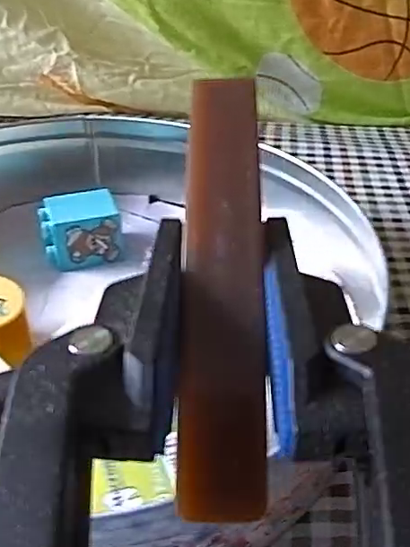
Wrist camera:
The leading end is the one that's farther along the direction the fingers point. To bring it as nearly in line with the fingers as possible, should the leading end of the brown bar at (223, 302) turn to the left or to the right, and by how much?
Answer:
turn it 1° to the left
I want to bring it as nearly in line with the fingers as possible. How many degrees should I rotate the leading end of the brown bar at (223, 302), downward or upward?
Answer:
turn it 33° downward
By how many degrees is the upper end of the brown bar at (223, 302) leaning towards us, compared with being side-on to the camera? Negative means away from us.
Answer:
-24
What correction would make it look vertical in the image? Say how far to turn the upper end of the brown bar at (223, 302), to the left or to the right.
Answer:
turn it 1° to the left
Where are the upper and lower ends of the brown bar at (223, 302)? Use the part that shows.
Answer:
(225, 79) and (221, 522)
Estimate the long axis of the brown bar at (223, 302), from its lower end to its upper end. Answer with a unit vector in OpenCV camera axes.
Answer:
(0.03, -0.92, 0.39)
